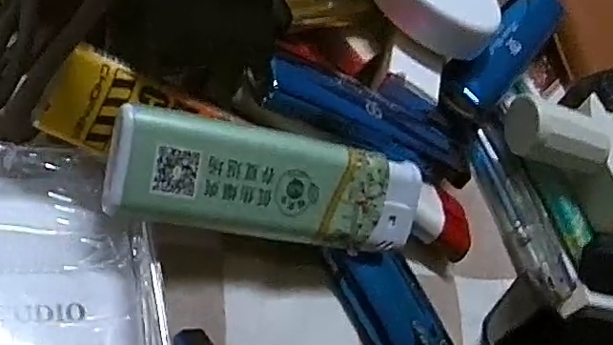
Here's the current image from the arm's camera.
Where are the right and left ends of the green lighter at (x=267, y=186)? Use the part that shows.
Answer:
(x=425, y=217) and (x=106, y=158)
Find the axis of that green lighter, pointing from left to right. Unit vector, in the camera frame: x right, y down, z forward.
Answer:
(0.82, 0.16, 0.55)
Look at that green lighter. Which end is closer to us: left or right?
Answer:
The left end
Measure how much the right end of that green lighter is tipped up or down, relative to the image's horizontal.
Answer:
11° down
